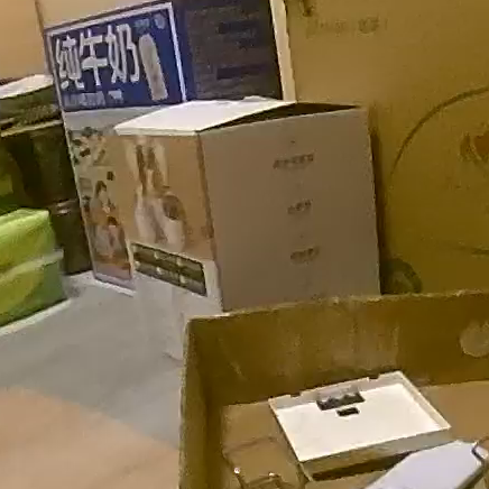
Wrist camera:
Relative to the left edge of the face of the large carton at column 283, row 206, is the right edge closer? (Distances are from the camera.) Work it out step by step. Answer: Normal (right, down, forward): x=0.53, y=0.14, z=-0.84
Result: No.
